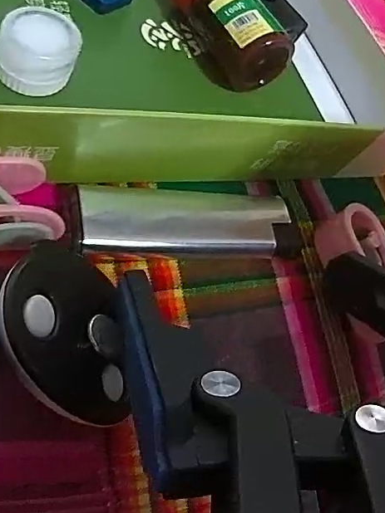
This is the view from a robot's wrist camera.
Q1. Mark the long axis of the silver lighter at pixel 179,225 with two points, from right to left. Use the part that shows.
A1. 287,230 and 70,217

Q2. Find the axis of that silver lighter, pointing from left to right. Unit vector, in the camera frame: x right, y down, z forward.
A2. x=0.88, y=0.04, z=0.48

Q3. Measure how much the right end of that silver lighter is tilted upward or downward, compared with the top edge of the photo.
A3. Downward by 3°.

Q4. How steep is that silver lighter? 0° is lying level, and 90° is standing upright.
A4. 0°.

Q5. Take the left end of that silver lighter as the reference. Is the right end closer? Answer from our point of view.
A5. Nope.

